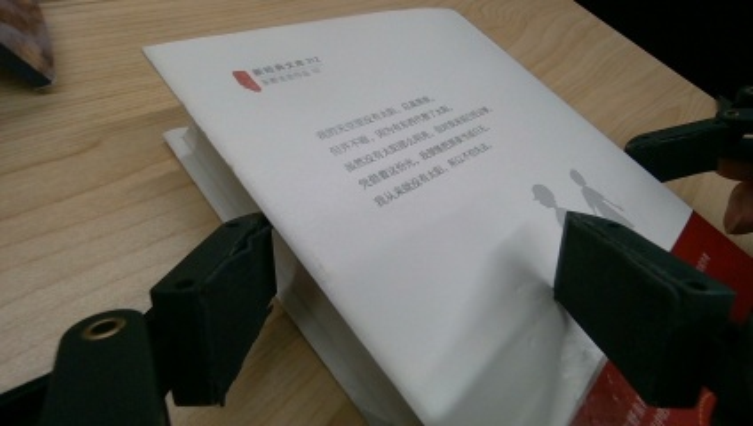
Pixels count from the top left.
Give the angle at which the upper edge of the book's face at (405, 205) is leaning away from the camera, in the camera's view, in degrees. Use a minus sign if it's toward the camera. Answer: 36
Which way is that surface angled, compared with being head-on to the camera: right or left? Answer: Right
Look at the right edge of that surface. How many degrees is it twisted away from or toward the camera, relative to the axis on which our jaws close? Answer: 18 deg away from the camera
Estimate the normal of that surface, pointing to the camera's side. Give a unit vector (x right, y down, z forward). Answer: x=0.30, y=-0.53, z=-0.79
